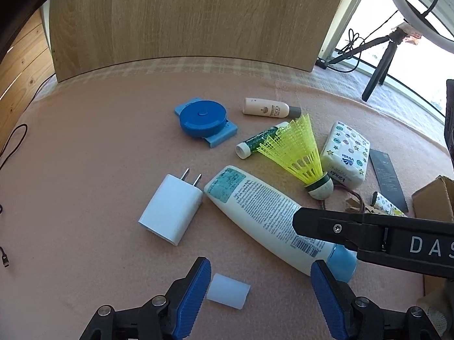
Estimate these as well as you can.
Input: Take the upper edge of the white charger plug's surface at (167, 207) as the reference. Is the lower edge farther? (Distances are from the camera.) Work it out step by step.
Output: Normal (right, down, forward): [0.08, -0.51, -0.85]
Result: No
